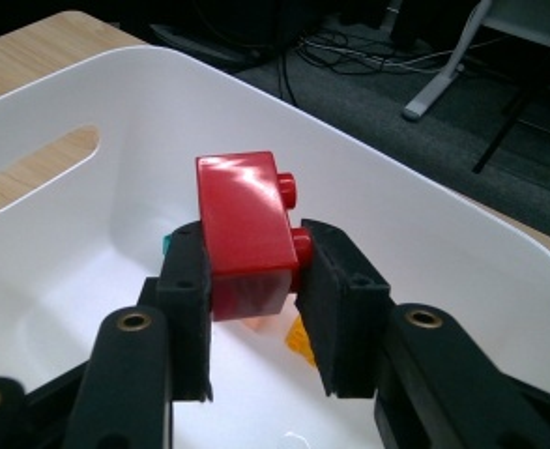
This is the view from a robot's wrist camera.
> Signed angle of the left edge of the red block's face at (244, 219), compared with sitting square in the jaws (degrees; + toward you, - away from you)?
0
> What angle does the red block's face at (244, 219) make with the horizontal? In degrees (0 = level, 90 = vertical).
9°
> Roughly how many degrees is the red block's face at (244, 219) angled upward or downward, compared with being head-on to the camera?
30° up
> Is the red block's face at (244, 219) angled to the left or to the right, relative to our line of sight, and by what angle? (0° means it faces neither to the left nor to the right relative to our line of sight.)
3° right
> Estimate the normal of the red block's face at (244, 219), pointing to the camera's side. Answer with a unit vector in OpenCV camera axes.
x=0.12, y=-0.50, z=-0.86
